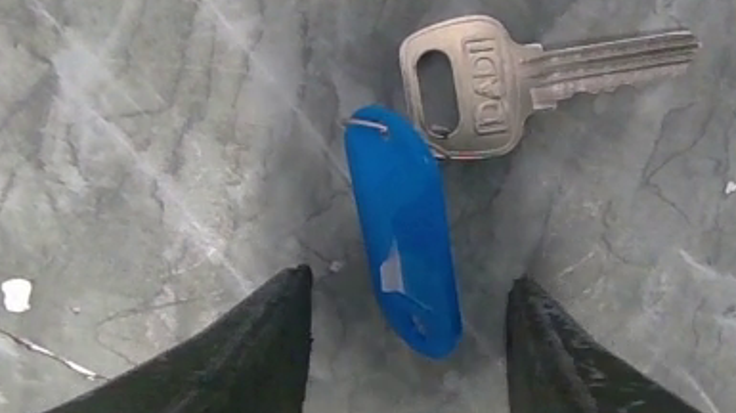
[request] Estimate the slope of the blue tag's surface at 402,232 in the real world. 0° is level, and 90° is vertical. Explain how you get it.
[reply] Normal (right, down, forward): x=-0.74, y=0.42, z=-0.52
Up: x=-0.05, y=0.27, z=-0.96
Result: 50°
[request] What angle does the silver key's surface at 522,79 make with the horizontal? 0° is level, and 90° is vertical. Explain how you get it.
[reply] Normal (right, down, forward): x=0.00, y=0.11, z=-0.99
Up: x=-0.05, y=0.27, z=-0.96
Result: 9°
